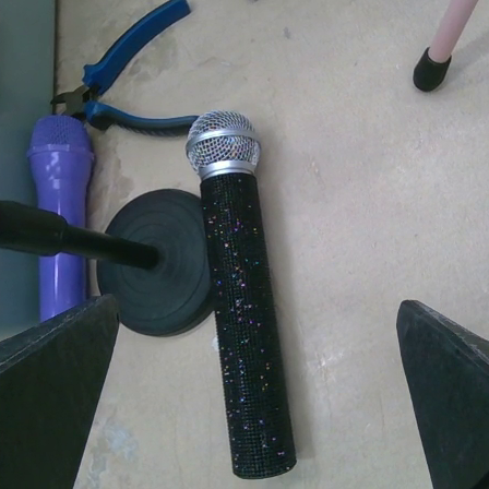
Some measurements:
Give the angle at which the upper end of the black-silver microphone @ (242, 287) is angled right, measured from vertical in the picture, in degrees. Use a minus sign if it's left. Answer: -7
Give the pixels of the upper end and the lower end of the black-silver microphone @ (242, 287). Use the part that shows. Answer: (220, 110) and (267, 477)
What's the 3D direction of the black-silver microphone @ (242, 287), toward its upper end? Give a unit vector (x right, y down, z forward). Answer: (-0.13, -0.98, 0.17)
